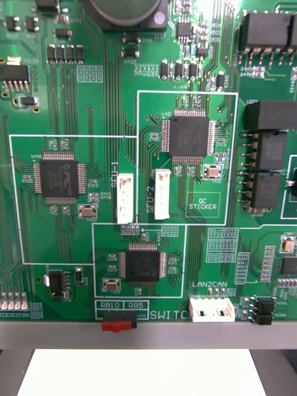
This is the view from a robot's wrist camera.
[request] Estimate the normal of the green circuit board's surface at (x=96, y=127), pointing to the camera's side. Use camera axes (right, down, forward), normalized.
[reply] (0.03, 0.23, -0.97)
